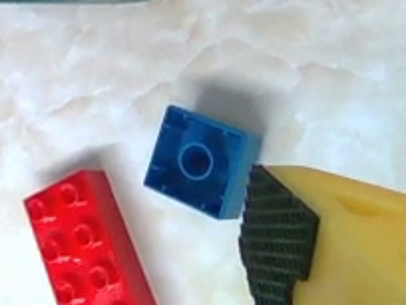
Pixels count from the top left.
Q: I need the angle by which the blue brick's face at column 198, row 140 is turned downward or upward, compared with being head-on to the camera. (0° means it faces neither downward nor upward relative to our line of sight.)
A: 1° upward
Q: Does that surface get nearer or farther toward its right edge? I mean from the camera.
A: nearer
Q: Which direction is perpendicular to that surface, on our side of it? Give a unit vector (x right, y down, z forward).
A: (-0.39, -0.01, -0.92)
